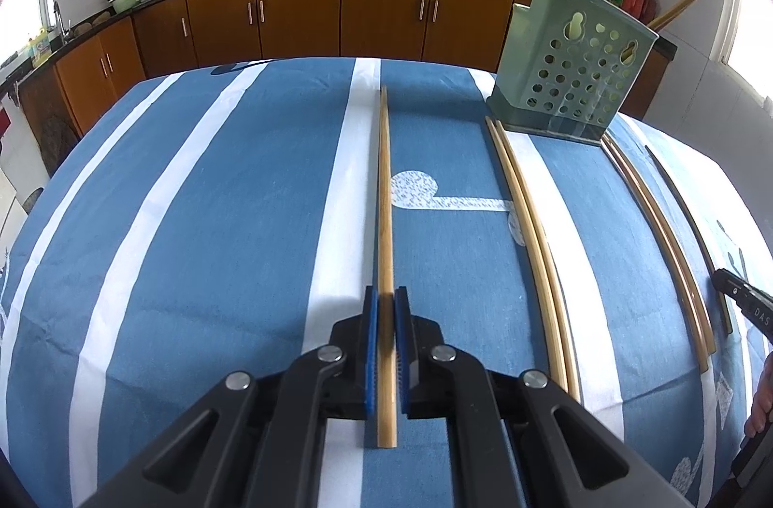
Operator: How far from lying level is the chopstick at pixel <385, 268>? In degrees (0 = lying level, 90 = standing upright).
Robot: 0°
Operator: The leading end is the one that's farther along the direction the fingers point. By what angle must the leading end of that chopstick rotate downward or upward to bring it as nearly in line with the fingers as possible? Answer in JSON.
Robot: {"turn": "down", "degrees": 36}
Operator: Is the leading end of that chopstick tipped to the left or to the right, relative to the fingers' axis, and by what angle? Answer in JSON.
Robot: {"direction": "none", "degrees": 0}
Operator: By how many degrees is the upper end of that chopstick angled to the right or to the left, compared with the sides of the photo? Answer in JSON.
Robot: {"direction": "left", "degrees": 1}
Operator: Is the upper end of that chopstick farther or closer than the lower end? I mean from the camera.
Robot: farther
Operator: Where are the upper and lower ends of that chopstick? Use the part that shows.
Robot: <383, 86> and <387, 448>
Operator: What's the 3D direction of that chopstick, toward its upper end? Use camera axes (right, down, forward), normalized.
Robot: (-0.01, -0.84, 0.54)
